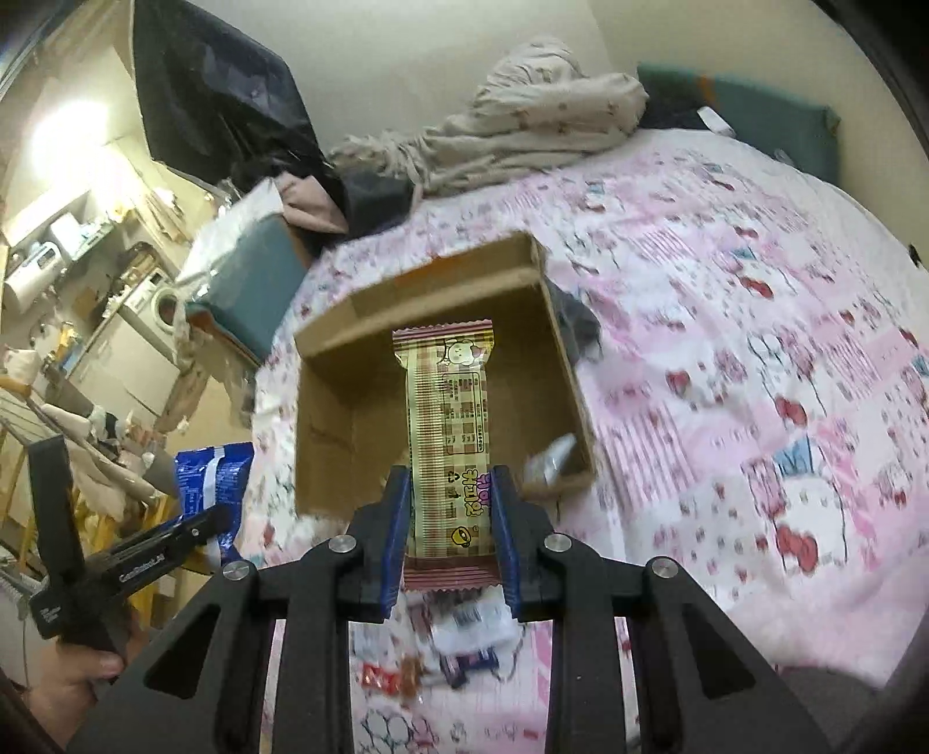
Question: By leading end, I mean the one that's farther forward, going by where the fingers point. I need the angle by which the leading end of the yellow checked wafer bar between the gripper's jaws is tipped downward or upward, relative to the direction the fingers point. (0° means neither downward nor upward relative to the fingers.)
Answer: up by 61 deg

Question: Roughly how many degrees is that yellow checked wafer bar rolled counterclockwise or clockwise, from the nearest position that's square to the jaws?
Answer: CCW by 1 deg

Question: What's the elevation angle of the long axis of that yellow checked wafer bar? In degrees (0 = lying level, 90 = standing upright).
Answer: 24 deg

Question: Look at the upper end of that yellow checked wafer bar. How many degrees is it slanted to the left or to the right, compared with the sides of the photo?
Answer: 0 deg

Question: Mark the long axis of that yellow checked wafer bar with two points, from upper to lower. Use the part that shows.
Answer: (447, 320) and (449, 590)

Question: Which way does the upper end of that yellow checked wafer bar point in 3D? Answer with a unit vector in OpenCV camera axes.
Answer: [-0.02, -0.96, 0.26]

